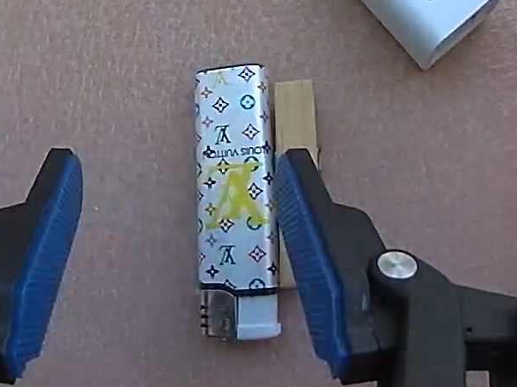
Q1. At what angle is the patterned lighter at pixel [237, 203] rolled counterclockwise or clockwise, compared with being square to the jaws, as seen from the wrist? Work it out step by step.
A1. Ends: upper [231, 65]; lower [240, 340]
Axis, lower to upper (right, down, forward): (-0.05, -1.00, 0.08)
Fingers: (-0.14, -0.53, 0.83)
Result: 1° counterclockwise.

